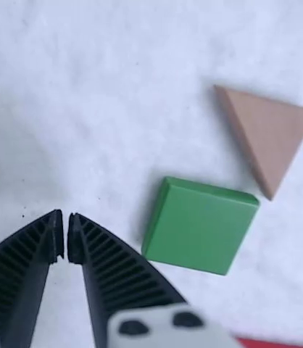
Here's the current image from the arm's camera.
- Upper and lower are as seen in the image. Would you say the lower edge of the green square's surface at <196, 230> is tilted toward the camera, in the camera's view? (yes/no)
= No
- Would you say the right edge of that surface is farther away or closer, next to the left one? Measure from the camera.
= Farther away
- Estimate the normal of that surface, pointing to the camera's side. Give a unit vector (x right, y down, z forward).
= x=0.14, y=0.37, z=-0.92
